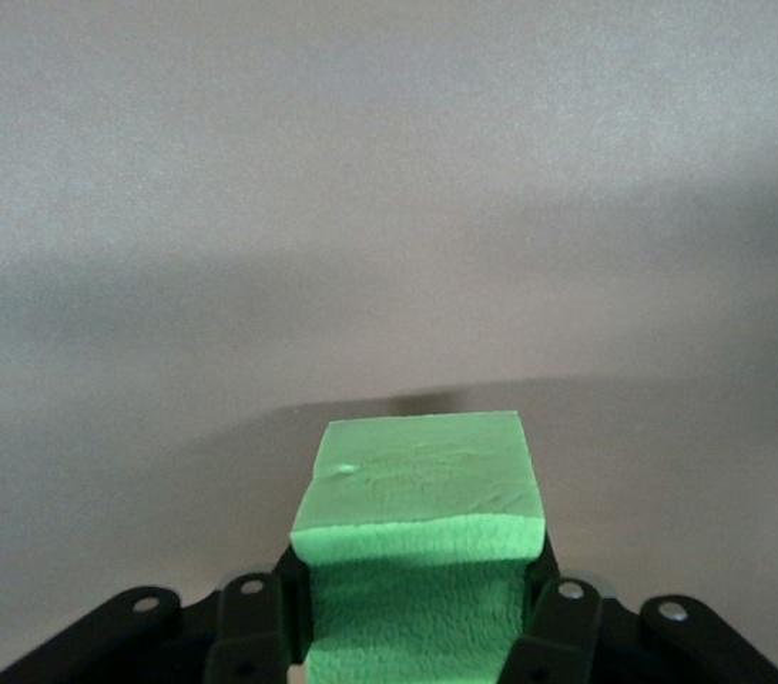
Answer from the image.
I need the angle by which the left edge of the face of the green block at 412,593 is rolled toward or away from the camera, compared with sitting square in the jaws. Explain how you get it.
Normal (right, down, forward): [-0.09, 0.27, -0.96]
Line between the fingertips: [0.99, -0.02, -0.13]
Result: Toward the camera by 2°
